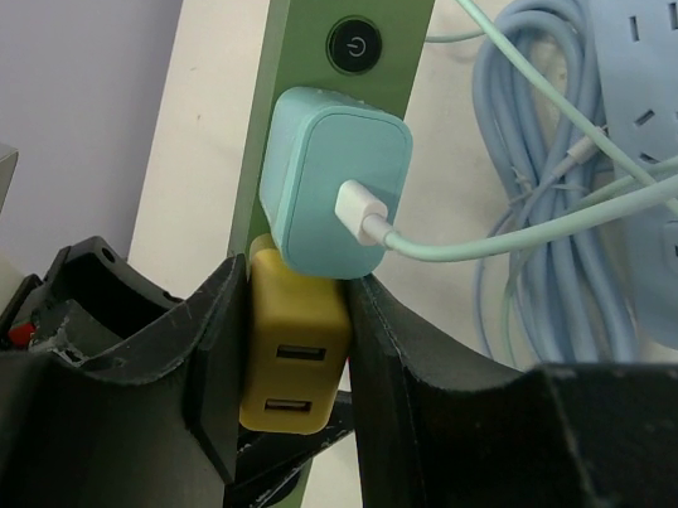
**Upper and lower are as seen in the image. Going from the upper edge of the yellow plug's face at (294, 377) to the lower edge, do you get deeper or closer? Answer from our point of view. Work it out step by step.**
Normal (right, down, forward): (0.12, 0.45, -0.89)
Result: Deeper

